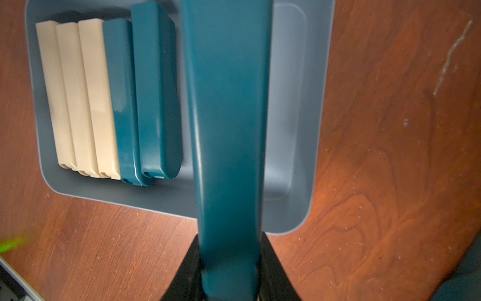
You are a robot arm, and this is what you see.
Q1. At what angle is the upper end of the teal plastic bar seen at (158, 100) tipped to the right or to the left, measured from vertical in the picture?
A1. To the left by 4 degrees.

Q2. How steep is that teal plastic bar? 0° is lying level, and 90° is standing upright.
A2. 1 degree.

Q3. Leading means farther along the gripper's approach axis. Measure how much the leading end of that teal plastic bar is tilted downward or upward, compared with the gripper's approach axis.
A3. Upward by 72 degrees.

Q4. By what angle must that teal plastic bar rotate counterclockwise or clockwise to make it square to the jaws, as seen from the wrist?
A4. Turn it clockwise by 1 degree.

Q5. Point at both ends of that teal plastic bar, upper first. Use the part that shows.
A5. (152, 0) and (163, 179)

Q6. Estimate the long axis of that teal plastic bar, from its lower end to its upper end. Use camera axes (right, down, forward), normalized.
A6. [0.00, -0.99, -0.15]

